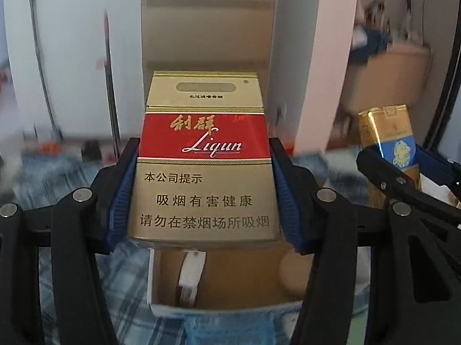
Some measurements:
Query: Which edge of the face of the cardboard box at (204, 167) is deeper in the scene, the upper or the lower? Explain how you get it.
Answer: Normal (right, down, forward): (0.07, -0.39, -0.92)
Result: The upper edge
